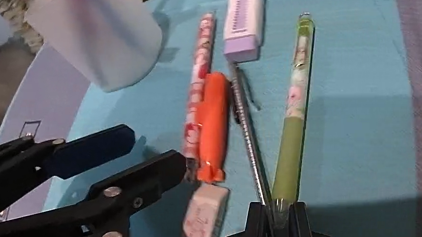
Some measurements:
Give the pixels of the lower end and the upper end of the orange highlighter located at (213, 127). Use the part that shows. (211, 182) and (216, 72)
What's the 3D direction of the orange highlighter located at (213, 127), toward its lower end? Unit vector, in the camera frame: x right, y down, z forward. [-0.05, 0.87, -0.49]
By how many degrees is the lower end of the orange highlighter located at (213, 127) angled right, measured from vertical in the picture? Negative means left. -3
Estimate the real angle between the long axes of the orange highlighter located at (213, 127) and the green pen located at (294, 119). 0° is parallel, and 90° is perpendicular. 12 degrees
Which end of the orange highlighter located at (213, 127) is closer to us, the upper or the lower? Lower
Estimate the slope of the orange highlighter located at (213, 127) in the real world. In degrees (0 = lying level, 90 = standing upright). 1 degree
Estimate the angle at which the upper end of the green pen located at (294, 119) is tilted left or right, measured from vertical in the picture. Right by 7 degrees
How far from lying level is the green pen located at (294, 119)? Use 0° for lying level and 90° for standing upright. 1 degree
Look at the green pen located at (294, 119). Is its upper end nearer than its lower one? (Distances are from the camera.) No
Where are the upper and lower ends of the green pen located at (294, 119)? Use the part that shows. (307, 13) and (280, 225)
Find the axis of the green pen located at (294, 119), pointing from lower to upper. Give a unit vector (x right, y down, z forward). [0.23, -0.88, 0.41]
